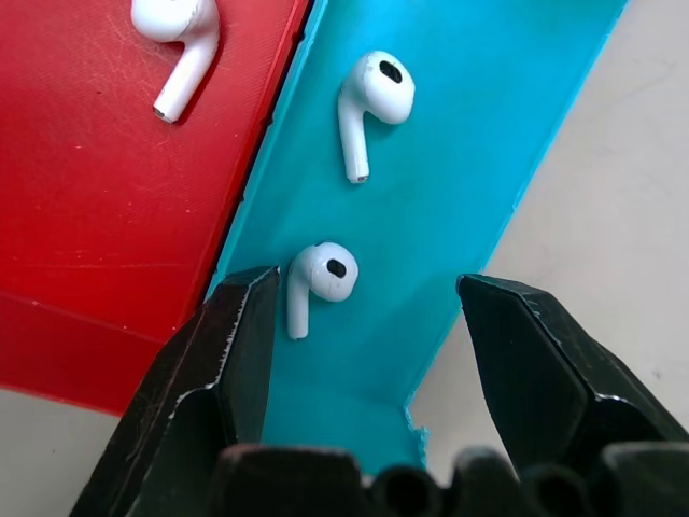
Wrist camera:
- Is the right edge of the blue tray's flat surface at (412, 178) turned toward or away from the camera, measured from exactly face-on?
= away
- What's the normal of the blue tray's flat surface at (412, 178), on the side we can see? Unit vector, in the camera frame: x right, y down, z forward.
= [0.15, 0.28, -0.95]
